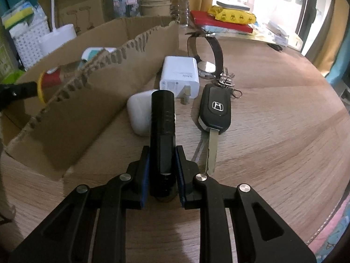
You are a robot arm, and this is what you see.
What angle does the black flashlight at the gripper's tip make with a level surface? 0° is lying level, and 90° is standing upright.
8°
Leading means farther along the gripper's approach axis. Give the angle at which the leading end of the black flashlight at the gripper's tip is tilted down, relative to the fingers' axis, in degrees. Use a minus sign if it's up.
-45
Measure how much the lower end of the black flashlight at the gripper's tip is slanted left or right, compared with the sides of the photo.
0°
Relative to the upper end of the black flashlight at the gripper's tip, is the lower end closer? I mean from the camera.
yep
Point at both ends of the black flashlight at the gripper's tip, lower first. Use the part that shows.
(x=162, y=199) and (x=162, y=89)
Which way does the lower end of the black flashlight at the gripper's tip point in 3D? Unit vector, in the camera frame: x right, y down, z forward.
x=0.04, y=0.92, z=-0.38
